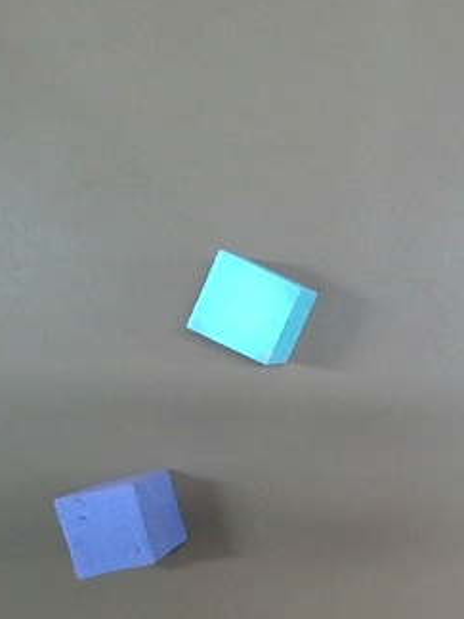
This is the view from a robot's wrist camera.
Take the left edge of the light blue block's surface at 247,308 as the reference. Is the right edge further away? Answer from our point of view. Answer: No
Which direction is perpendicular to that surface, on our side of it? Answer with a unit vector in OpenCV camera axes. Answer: x=-0.32, y=-0.04, z=-0.95
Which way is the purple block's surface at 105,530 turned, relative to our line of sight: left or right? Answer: Left
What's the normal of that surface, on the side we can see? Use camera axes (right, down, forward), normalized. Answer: x=-0.30, y=-0.02, z=-0.95
